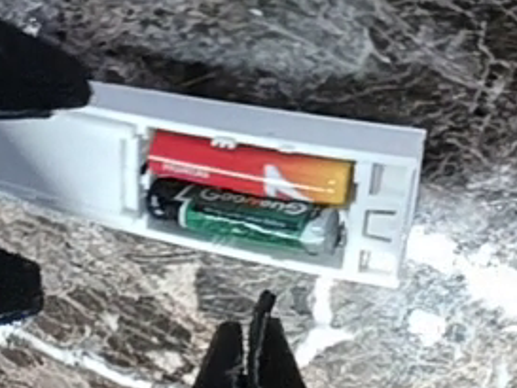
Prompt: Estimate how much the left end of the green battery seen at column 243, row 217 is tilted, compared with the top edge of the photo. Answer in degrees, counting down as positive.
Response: -12

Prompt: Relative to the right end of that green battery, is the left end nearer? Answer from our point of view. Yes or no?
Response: no

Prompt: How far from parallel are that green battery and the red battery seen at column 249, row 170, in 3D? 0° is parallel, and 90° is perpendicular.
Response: 1 degree

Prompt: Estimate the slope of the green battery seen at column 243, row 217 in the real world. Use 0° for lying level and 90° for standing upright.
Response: 2 degrees

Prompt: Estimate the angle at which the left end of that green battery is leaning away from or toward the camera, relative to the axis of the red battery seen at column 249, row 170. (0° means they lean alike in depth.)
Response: 0 degrees

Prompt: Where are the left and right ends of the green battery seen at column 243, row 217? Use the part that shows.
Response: column 147, row 196 and column 339, row 236

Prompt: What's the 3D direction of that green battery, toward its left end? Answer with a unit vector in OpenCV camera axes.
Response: [-0.94, -0.18, 0.29]

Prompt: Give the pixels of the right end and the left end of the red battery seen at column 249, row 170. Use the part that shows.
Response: column 350, row 186 and column 148, row 152

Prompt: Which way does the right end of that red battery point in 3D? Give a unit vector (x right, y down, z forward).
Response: [0.94, 0.17, -0.29]

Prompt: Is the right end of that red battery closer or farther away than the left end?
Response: closer

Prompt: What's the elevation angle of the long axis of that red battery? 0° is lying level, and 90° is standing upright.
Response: 1 degree

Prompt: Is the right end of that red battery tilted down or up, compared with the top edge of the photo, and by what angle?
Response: 9 degrees down

